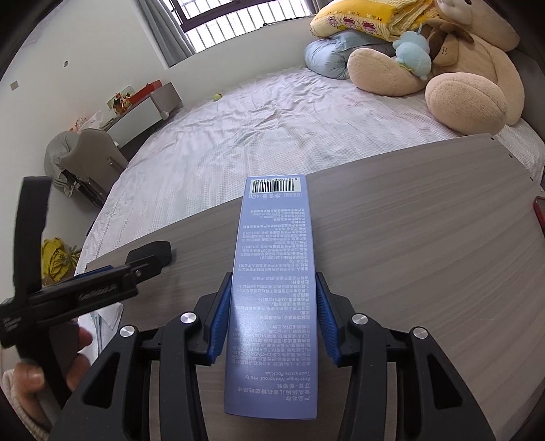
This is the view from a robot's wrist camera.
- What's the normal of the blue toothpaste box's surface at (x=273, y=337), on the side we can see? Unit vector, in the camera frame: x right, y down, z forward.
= [-0.13, -0.61, -0.78]
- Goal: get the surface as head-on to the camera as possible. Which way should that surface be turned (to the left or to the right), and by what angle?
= turn it 7° to the right
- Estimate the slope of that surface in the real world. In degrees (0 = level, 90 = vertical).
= 11°
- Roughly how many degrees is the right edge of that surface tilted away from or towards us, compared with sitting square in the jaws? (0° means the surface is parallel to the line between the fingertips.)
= 7° towards us
